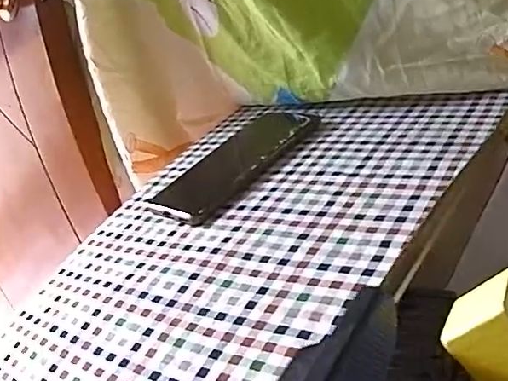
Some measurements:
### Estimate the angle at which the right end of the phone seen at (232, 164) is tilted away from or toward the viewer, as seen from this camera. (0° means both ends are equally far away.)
away by 32 degrees

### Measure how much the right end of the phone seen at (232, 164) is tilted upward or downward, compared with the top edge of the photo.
up by 38 degrees

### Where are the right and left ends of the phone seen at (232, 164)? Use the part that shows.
(309, 107) and (159, 224)

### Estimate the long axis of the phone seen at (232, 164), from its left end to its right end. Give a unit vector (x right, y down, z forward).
(0.67, -0.54, 0.51)

